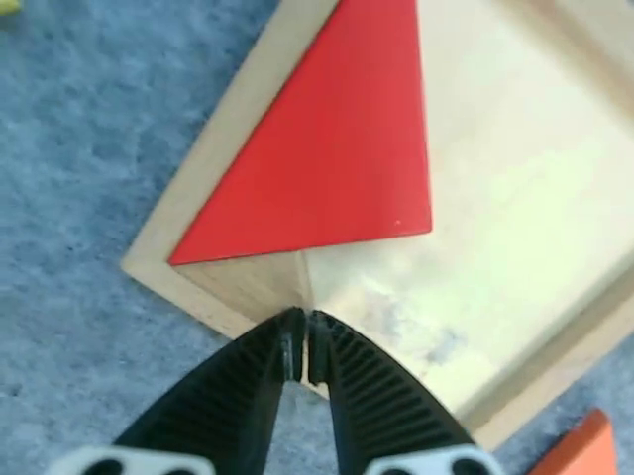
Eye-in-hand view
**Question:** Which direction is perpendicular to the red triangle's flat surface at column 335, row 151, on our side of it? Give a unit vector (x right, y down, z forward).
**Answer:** [-0.03, 0.37, -0.93]

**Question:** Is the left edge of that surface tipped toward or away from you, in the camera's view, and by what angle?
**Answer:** 0 degrees

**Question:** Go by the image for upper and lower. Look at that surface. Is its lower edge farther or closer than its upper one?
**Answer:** farther

